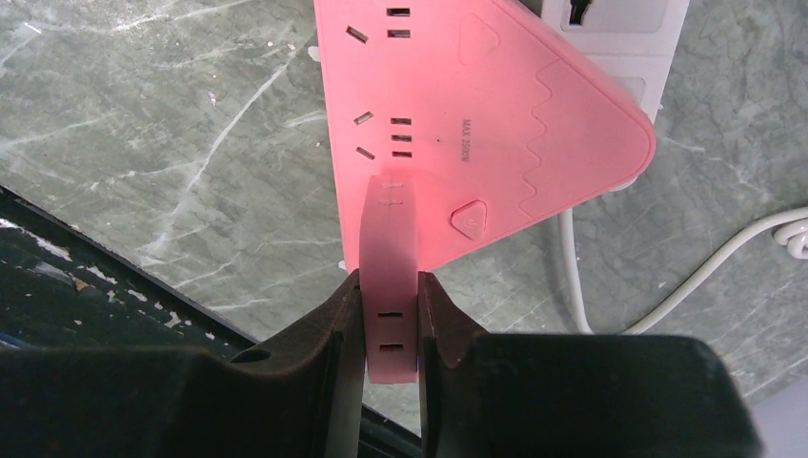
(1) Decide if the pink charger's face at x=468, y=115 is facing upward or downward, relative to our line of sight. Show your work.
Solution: Normal (right, down, forward): [-0.18, 0.48, -0.86]
Result: downward
